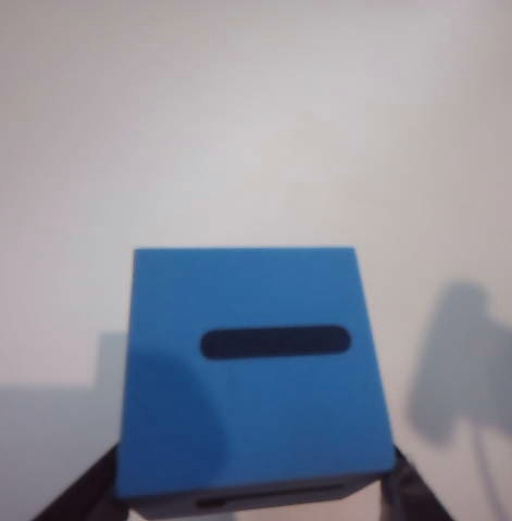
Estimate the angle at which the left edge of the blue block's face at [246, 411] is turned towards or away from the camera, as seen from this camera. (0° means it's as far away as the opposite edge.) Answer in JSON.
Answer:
{"direction": "towards", "degrees": 3}
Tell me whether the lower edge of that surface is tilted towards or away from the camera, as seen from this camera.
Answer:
towards
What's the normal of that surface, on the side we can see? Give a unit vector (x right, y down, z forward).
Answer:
[0.08, -0.51, -0.86]
